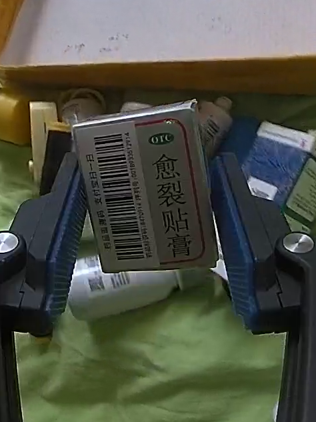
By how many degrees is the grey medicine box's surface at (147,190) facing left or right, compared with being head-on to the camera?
Left by 7 degrees.
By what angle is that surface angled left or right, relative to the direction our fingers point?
Left by 8 degrees.
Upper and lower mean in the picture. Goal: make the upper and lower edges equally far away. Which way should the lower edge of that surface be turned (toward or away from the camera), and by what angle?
Turn it toward the camera by 12 degrees.
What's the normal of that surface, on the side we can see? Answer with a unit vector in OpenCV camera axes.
x=-0.10, y=0.26, z=-0.96
